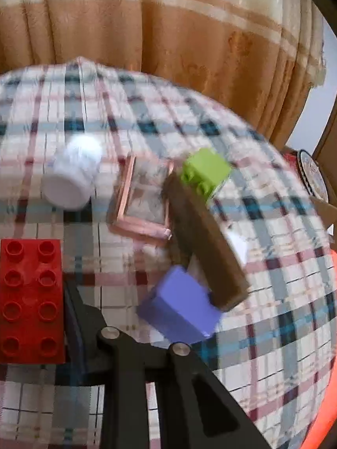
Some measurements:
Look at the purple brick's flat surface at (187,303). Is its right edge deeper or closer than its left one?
Deeper
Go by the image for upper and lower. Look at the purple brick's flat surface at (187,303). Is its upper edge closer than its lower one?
Nope
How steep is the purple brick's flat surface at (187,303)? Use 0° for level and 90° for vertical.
6 degrees
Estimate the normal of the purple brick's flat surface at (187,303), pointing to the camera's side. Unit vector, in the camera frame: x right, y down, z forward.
(0.28, -0.48, -0.83)
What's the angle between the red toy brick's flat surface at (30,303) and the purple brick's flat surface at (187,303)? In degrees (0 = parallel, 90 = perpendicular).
11 degrees
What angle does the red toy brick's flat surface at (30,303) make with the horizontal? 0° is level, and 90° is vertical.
8 degrees
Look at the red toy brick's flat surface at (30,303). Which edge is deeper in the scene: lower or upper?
Upper
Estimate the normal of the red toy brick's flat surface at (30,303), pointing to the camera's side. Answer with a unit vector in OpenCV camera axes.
(0.45, -0.49, -0.75)
